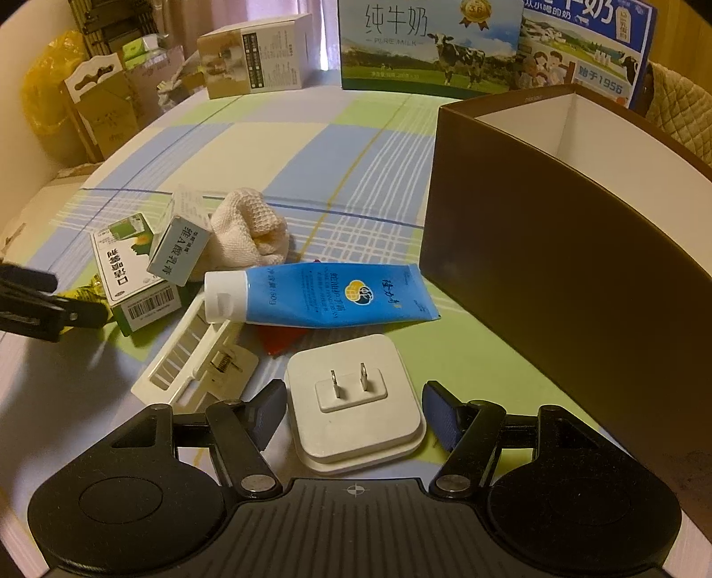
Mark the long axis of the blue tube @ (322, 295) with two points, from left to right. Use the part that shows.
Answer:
(204, 297) and (439, 294)
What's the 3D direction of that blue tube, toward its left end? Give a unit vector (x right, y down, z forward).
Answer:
[-0.86, 0.00, -0.51]
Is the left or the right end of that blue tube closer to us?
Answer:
left
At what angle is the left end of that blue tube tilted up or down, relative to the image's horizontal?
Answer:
down by 1 degree
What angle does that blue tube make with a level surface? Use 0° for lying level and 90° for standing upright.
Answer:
24 degrees
